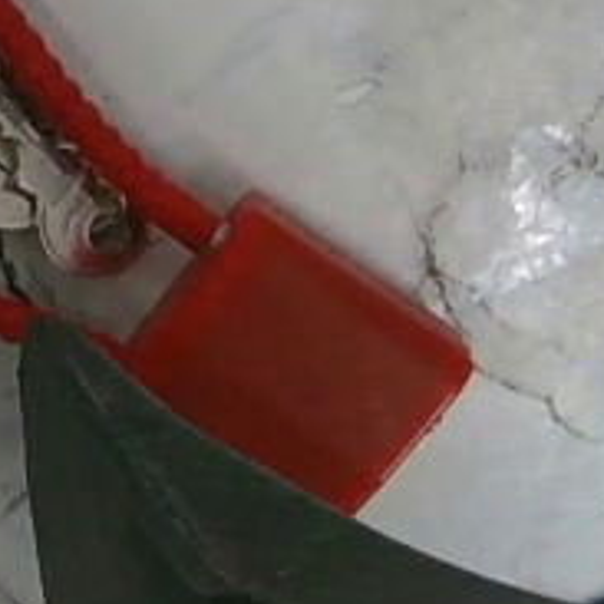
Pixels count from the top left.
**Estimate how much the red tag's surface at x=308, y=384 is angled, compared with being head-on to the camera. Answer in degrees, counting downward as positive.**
19

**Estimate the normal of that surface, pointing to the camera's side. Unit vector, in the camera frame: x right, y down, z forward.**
[0.05, 0.27, -0.96]

